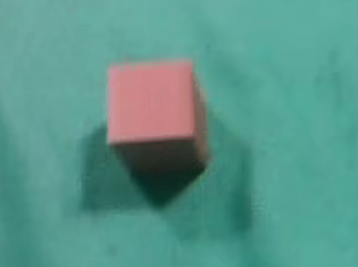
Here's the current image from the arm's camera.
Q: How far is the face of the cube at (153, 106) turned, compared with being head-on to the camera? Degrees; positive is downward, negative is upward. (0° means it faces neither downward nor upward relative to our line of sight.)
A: -30
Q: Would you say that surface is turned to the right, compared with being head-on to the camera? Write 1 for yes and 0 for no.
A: 0
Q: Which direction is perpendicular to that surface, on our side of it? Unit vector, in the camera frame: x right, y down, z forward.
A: x=-0.18, y=-0.46, z=-0.87
